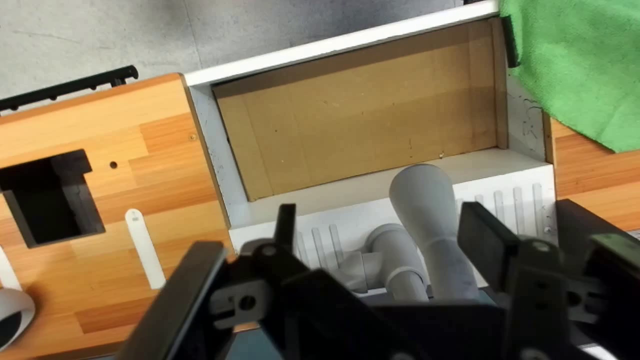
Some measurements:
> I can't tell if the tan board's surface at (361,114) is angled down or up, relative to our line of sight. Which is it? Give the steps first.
Normal (right, down, forward): x=0.01, y=0.36, z=-0.93
Result: down
